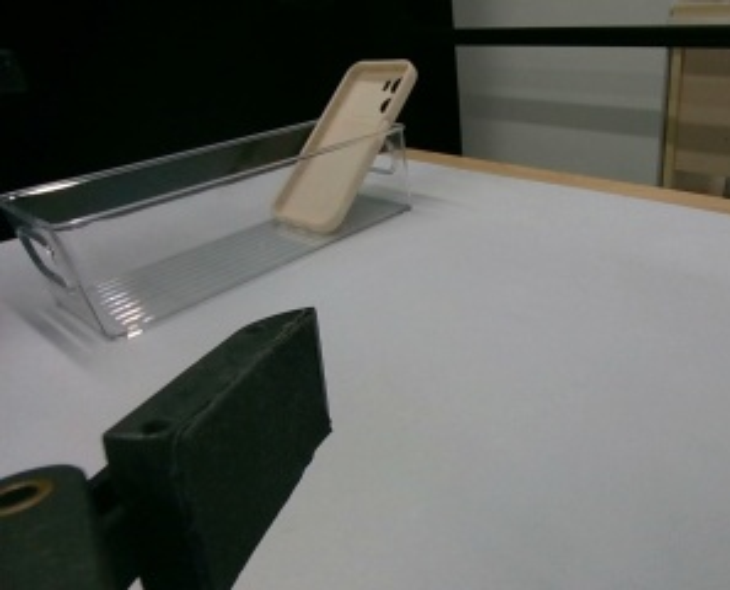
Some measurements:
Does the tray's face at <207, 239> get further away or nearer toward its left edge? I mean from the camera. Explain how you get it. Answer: Normal (right, down, forward): [0.67, 0.24, -0.70]
Result: Nearer.
